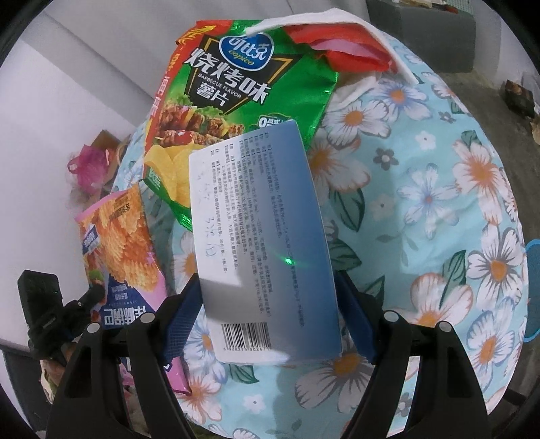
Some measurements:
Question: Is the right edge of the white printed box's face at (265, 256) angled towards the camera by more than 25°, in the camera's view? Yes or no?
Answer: No

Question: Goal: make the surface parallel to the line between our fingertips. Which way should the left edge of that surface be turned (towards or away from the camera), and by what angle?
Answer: Turn it 15° towards the camera

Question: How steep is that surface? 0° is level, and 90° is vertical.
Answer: 14°

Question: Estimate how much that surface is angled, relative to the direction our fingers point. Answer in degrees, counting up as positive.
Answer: 23

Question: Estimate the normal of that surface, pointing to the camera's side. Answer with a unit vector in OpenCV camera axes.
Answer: [-0.25, -0.16, -0.96]

